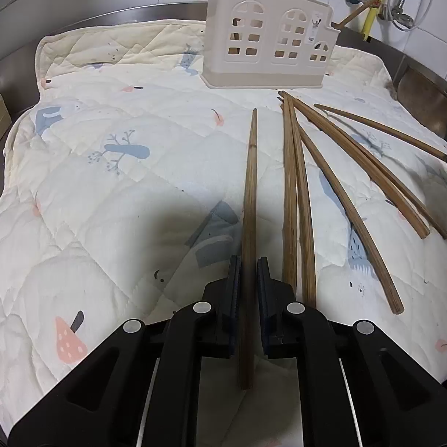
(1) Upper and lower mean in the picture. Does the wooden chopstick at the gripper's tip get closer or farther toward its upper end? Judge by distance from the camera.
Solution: farther
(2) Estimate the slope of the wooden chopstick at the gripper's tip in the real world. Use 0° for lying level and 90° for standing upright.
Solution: 1°
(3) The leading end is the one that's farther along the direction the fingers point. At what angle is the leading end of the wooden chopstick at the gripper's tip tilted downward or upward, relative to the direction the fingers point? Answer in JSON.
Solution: {"direction": "up", "degrees": 36}
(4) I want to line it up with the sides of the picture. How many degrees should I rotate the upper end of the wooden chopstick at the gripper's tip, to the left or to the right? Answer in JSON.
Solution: {"turn": "left", "degrees": 2}
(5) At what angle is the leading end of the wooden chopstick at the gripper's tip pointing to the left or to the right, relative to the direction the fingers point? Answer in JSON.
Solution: {"direction": "right", "degrees": 2}
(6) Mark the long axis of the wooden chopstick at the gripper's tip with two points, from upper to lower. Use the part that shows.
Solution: (253,108) and (244,389)
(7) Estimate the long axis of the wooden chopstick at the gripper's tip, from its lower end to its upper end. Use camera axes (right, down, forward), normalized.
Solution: (0.09, -0.83, 0.56)
